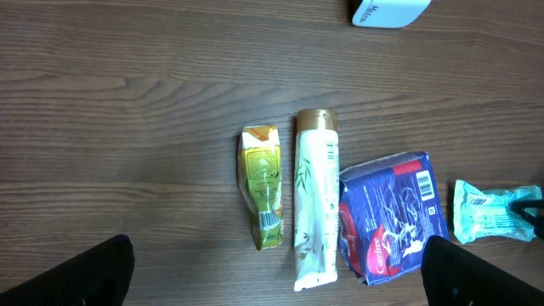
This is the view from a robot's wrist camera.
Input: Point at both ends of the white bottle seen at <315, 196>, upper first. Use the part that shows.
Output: <316, 109> and <315, 292>
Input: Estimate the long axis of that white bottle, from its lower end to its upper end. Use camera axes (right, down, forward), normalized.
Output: [0.01, -1.00, 0.06]
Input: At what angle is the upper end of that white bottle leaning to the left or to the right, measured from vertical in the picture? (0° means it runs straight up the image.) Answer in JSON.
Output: {"direction": "none", "degrees": 0}
